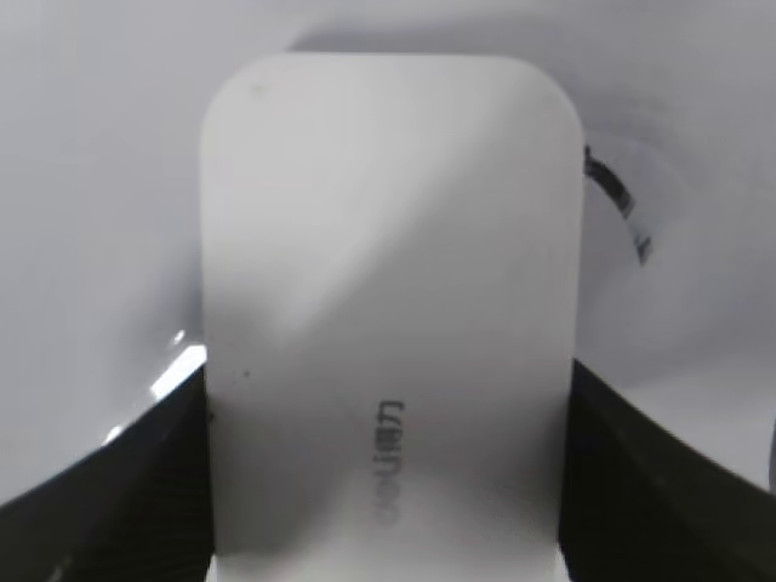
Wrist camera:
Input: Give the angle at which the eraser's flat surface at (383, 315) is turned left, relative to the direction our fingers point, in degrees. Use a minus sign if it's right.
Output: 1
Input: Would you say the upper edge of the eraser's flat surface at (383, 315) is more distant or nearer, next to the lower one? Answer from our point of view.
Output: Nearer
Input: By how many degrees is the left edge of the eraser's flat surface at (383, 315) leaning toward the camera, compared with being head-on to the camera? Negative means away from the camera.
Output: 0
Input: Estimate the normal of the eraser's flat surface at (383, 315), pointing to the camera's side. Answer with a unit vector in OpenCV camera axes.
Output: [0.01, 0.16, -0.99]
